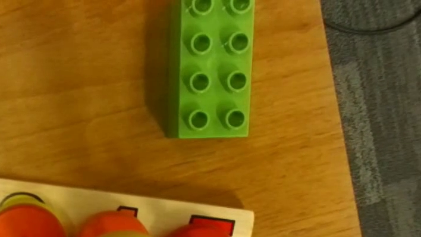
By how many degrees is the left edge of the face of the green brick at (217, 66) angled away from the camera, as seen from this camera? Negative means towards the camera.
-20
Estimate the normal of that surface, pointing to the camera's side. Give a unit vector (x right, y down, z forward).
(0.33, -0.07, -0.94)
